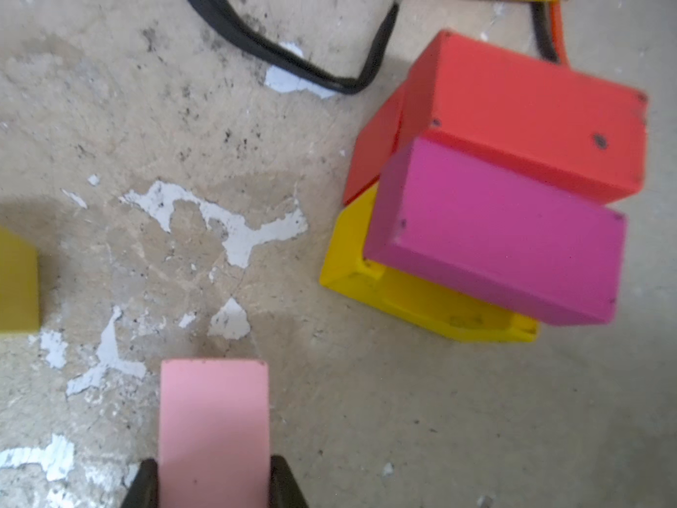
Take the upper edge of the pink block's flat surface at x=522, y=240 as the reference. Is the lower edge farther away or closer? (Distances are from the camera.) closer
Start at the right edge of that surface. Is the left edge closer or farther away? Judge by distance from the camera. closer
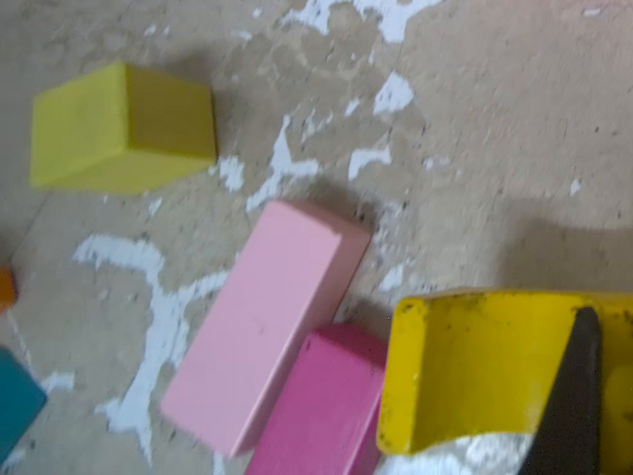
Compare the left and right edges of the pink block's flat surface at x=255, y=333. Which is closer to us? the right edge
